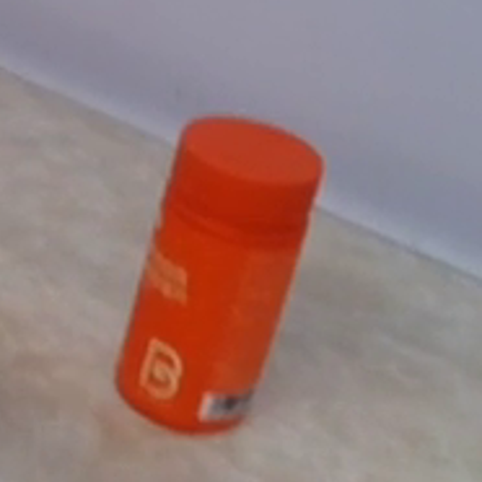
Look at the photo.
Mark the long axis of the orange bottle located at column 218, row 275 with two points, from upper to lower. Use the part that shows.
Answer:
column 259, row 123 and column 173, row 427
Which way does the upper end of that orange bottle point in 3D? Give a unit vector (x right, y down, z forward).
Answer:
(0.24, -0.86, -0.44)
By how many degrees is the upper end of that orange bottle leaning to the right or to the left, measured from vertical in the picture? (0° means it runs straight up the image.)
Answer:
16 degrees right
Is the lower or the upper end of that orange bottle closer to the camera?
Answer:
upper
